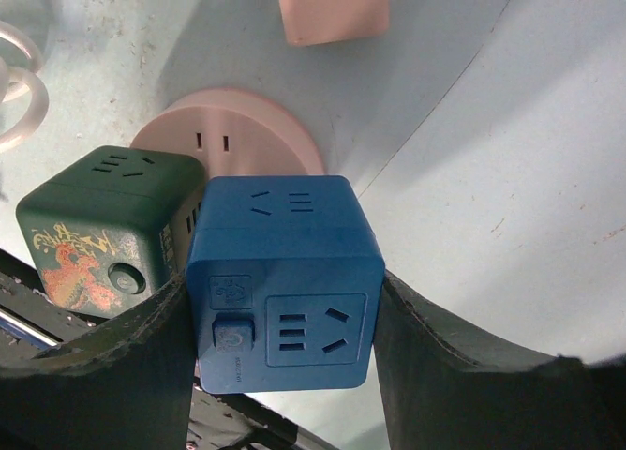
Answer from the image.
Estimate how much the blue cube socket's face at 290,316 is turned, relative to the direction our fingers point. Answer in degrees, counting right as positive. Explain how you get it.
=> Normal (right, down, forward): x=0.11, y=0.48, z=-0.87
Fingers: x=-0.04, y=-0.77, z=0.63
Result: 4
